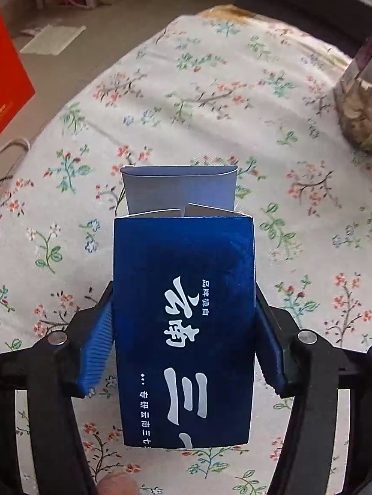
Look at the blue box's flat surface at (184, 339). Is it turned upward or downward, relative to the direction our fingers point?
Up
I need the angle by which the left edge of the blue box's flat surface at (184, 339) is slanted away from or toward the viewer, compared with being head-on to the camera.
0°
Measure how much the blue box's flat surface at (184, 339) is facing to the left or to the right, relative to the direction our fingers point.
Left by 2°
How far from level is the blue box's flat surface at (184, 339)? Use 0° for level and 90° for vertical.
8°
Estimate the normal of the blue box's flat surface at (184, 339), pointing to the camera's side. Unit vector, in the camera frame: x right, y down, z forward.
x=0.00, y=-0.09, z=-1.00
